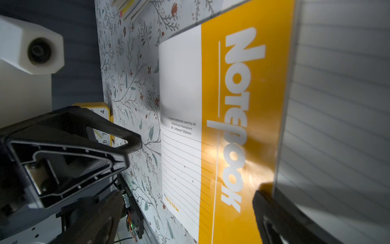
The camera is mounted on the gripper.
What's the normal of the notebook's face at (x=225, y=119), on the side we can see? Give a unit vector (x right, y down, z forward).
x=-0.73, y=0.14, z=-0.66

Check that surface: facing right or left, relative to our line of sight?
left

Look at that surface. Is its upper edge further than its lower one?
no

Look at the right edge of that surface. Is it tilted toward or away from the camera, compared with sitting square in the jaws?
toward

